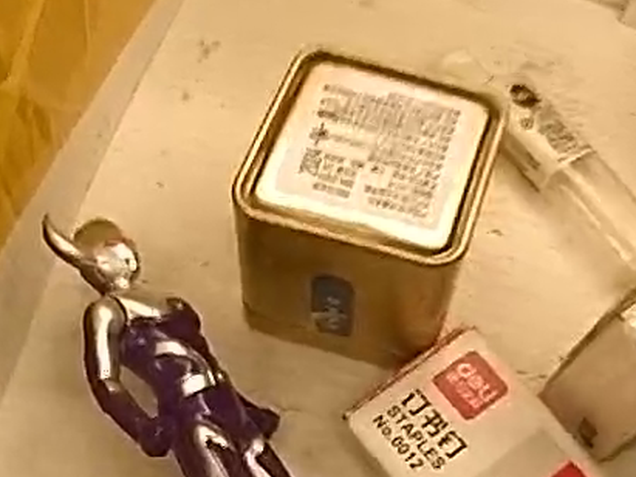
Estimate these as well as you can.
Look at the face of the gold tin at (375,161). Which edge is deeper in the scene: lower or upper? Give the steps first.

Normal (right, down, forward): [0.01, -0.51, -0.86]
Result: Upper

